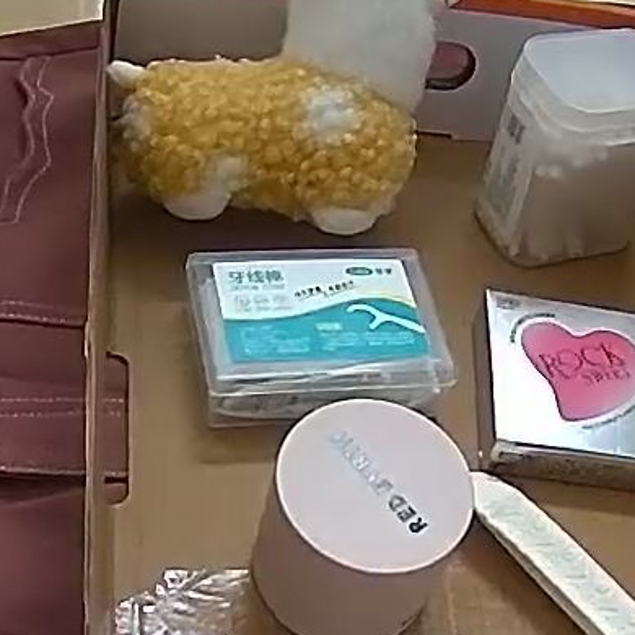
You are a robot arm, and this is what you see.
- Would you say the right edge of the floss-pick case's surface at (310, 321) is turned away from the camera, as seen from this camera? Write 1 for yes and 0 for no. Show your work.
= Normal (right, down, forward): [0.17, -0.63, -0.75]
Result: 1
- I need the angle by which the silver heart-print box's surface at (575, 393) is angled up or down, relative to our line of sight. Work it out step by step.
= Normal (right, down, forward): [0.16, -0.65, -0.74]
Result: 40° up.
